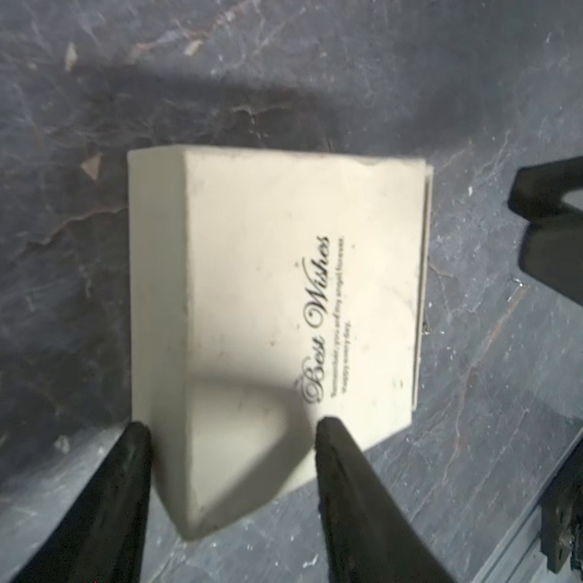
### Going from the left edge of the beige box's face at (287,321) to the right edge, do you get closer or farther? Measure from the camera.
farther

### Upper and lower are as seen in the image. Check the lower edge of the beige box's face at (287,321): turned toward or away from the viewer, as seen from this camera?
away

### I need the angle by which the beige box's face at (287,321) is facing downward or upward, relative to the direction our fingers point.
up by 21 degrees

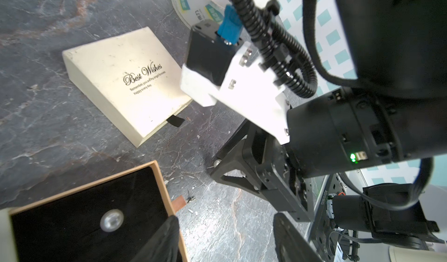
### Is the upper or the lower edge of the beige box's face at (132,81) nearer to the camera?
lower

